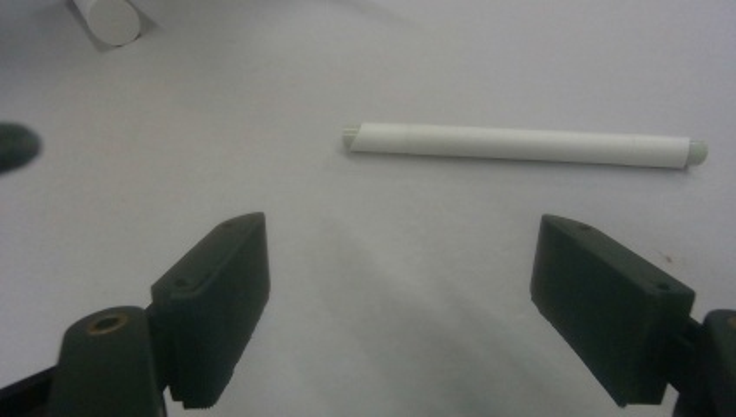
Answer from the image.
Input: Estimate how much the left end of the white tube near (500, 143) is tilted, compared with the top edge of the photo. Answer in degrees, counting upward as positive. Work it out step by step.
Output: Ends: left (344, 136); right (707, 153)
Result: 3
